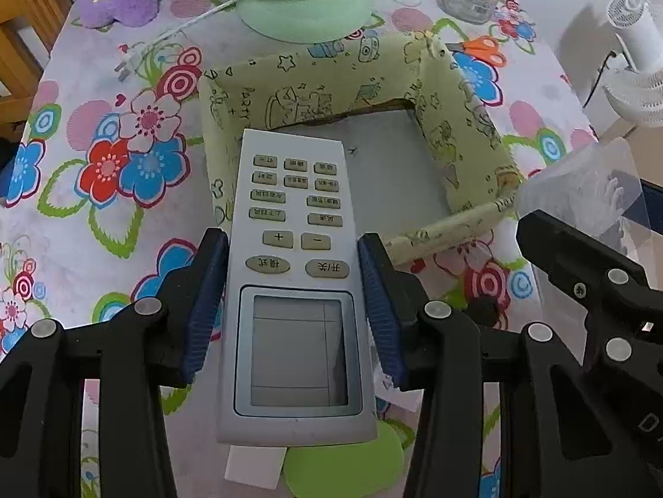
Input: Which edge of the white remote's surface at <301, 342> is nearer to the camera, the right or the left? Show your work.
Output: Normal (right, down, forward): (0.27, -0.42, -0.87)
Result: The left edge
